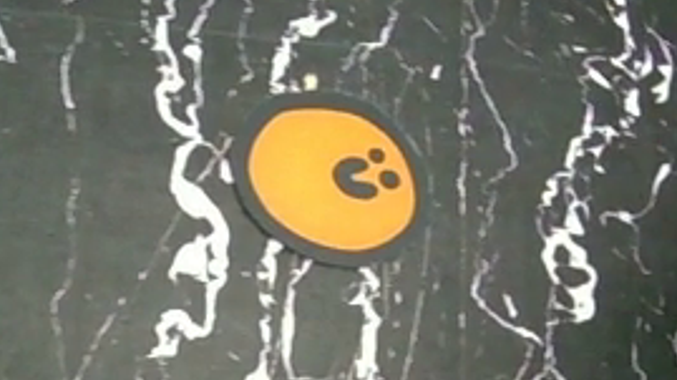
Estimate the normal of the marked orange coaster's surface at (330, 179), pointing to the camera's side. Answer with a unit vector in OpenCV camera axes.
[0.34, -0.42, -0.84]
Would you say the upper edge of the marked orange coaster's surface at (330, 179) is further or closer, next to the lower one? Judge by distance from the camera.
Further.
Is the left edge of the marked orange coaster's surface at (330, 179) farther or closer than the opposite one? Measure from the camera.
Closer.
